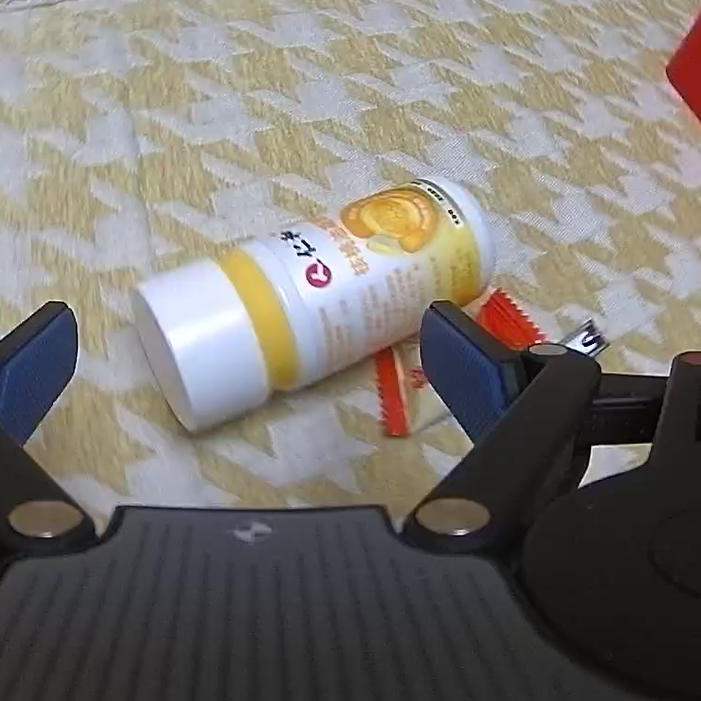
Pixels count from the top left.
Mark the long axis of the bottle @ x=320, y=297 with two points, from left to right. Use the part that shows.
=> x=151, y=368 and x=486, y=219
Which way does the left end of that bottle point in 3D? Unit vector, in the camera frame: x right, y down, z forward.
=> [-0.83, 0.41, -0.38]
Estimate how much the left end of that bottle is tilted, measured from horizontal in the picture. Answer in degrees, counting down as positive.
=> 24
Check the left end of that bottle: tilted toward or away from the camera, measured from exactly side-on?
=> toward
